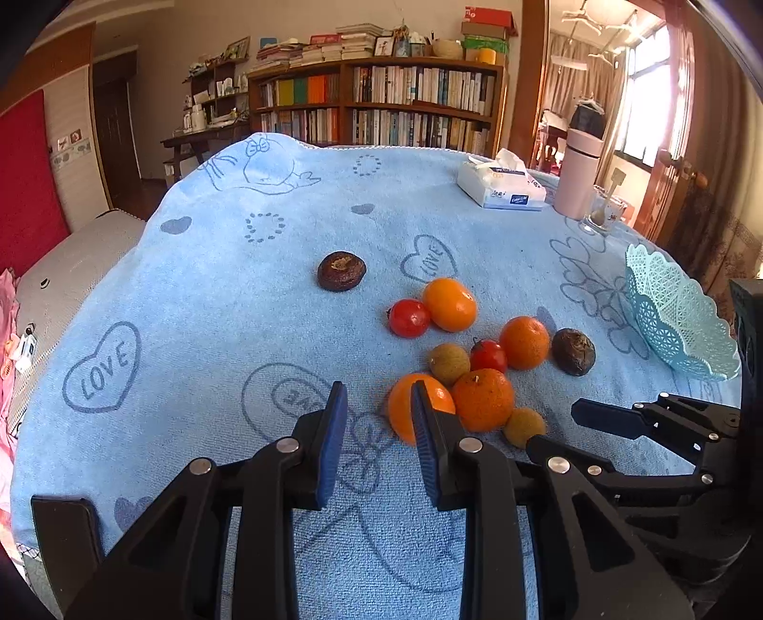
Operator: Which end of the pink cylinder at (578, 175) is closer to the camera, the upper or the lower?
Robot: the upper end
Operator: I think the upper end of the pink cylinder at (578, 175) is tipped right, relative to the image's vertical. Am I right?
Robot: yes
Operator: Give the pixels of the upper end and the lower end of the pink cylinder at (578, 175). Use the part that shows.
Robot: (586, 132) and (568, 216)
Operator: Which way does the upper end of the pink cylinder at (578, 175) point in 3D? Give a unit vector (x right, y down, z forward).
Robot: x=-0.05, y=-0.71, z=-0.70
